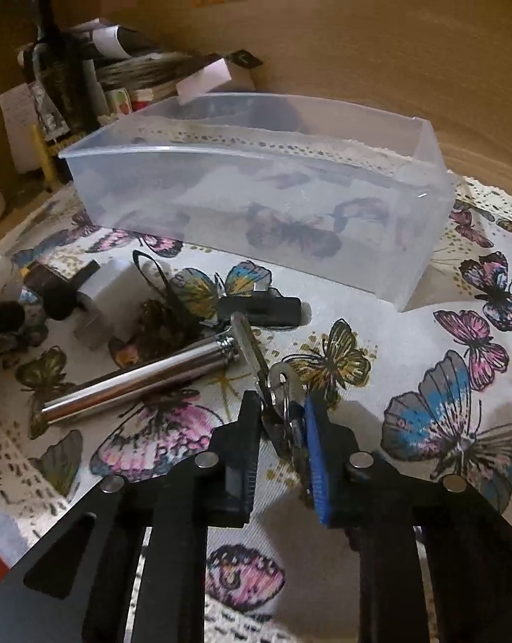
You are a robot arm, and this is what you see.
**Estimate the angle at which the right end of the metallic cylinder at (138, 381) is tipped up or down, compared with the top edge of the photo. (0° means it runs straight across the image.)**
Up by 19°

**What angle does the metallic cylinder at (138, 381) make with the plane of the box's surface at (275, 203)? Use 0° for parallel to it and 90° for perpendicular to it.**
46°

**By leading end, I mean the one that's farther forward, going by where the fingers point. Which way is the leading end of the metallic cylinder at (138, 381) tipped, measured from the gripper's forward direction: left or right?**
Right

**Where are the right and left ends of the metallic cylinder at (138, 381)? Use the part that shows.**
(237, 346) and (41, 415)

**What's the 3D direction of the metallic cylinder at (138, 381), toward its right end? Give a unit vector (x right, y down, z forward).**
[0.92, -0.31, 0.23]

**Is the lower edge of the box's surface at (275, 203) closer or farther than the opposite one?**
Farther

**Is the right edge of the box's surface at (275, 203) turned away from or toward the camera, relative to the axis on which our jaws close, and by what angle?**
Toward by 21°

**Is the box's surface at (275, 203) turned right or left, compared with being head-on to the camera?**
Left

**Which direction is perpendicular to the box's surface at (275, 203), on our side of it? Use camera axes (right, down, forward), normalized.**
[-0.40, 0.77, -0.49]

